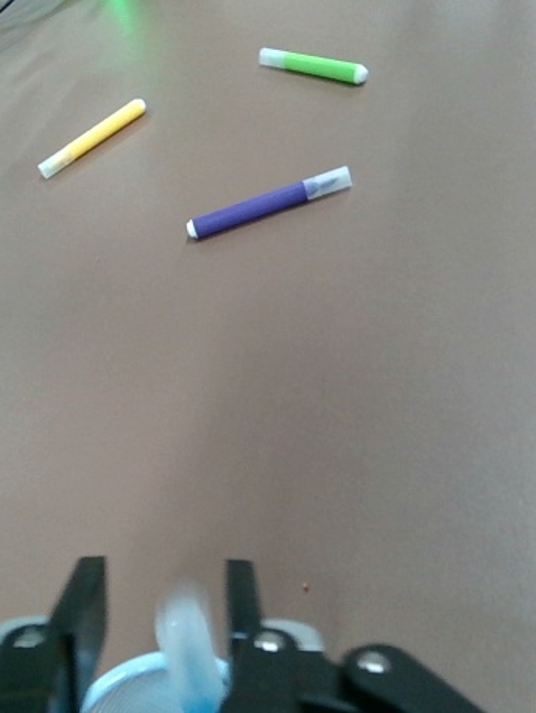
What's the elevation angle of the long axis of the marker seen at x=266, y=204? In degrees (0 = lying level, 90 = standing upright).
1 deg
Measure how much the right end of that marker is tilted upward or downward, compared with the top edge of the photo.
up by 19 deg
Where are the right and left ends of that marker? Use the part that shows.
x=350, y=175 and x=187, y=231
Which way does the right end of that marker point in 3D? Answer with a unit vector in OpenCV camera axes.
(0.95, -0.30, -0.03)
